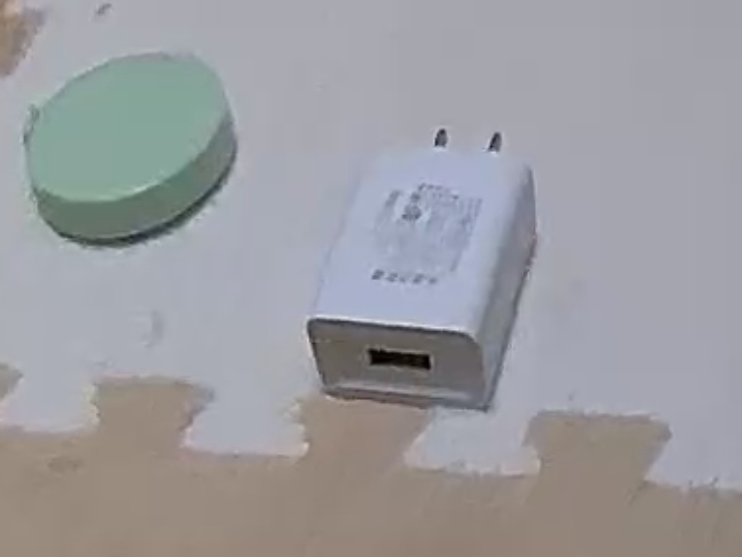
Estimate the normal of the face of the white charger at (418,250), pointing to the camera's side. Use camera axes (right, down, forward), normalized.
(-0.15, -0.66, -0.74)
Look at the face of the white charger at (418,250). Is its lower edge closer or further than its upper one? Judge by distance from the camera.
closer
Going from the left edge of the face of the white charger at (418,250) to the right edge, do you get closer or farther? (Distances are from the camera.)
closer
